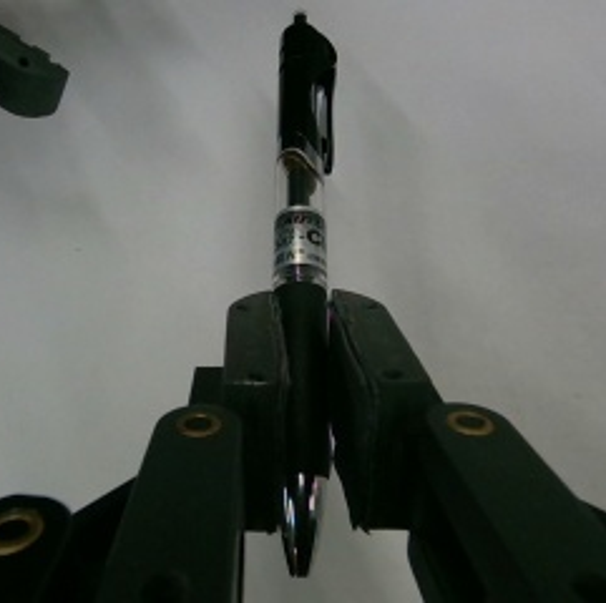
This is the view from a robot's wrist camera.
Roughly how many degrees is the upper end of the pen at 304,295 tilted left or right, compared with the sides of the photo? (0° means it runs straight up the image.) 0°
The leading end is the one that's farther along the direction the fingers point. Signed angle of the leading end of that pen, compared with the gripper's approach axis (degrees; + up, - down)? 43
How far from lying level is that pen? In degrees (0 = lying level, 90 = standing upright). 3°
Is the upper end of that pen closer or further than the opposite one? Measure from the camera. Further
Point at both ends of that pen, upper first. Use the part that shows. 304,13 and 303,574
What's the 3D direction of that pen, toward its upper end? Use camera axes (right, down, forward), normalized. [0.00, -0.88, 0.48]
